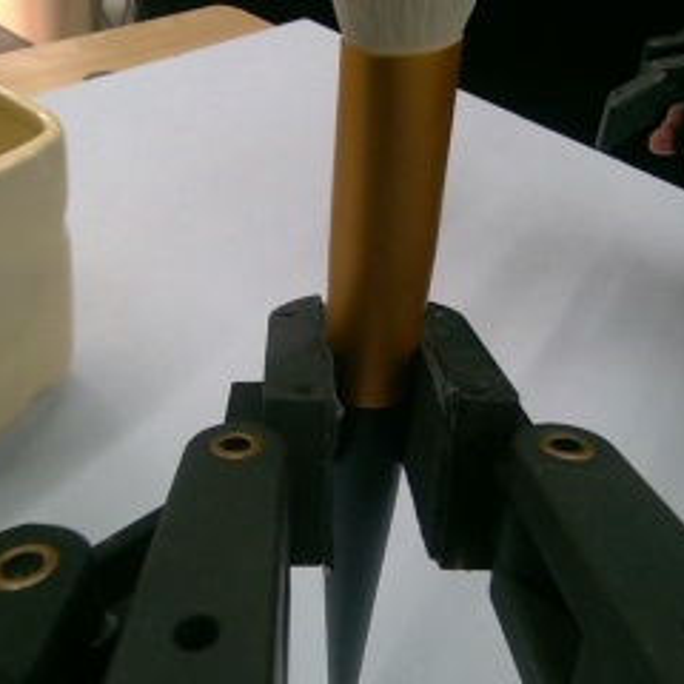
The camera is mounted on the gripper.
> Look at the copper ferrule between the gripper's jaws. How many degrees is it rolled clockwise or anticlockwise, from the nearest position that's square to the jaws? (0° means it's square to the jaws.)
clockwise by 2°
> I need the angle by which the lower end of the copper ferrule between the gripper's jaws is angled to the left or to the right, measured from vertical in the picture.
left by 5°
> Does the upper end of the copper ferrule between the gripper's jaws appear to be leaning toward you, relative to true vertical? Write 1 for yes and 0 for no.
0
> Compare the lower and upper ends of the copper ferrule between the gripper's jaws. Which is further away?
lower
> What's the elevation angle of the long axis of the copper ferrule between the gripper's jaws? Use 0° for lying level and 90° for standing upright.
69°
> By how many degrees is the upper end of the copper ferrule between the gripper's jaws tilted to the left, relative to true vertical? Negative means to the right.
15
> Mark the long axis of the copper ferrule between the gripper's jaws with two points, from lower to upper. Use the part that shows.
(367, 405) and (400, 41)
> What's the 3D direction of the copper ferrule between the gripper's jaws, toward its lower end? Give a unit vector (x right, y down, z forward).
[-0.06, 0.89, 0.46]
